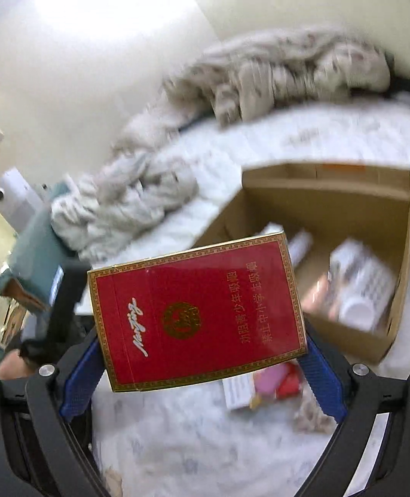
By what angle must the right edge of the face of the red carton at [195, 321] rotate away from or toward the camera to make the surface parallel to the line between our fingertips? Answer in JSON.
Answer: {"turn": "none", "degrees": 0}
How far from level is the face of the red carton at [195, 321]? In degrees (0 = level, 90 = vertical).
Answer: 43°
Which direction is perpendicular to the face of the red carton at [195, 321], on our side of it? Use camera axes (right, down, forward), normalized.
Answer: (0.02, -0.23, -0.97)
